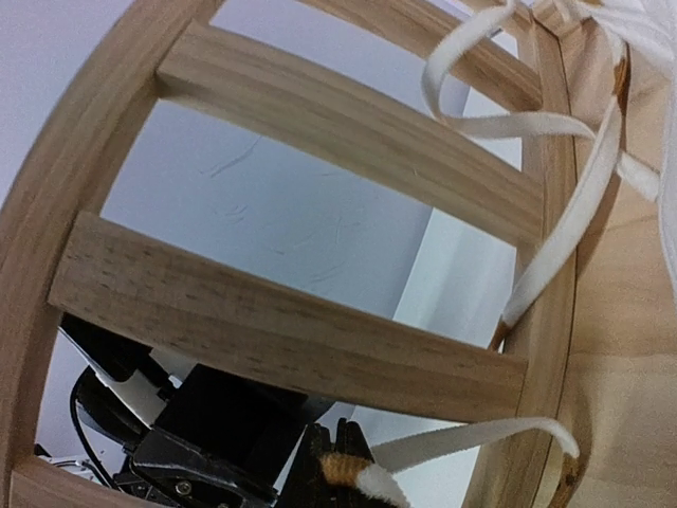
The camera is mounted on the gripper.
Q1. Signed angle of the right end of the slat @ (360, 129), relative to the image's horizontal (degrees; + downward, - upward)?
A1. 25

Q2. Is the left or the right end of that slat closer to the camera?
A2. left

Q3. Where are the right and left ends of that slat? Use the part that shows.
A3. (544, 228) and (164, 54)

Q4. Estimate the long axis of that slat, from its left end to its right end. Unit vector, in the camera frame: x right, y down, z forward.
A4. x=0.90, y=0.34, z=0.25

